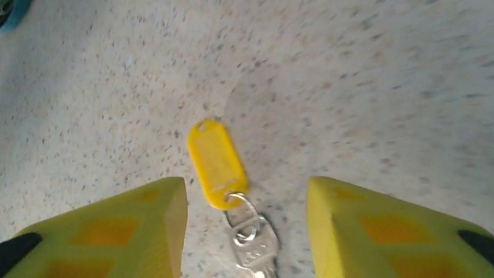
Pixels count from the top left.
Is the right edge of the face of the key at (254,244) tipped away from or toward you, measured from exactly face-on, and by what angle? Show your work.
Normal (right, down, forward): [-0.55, -0.04, -0.83]
Result: toward by 33 degrees
